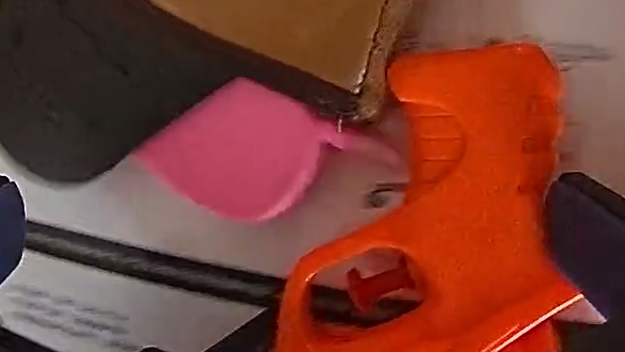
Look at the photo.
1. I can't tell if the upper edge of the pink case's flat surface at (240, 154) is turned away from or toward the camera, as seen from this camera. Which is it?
Toward
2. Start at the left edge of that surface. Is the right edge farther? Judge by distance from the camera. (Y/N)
N
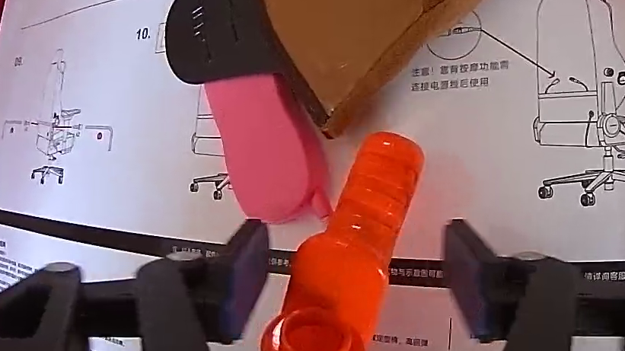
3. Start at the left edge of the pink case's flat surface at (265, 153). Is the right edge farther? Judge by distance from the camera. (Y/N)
N
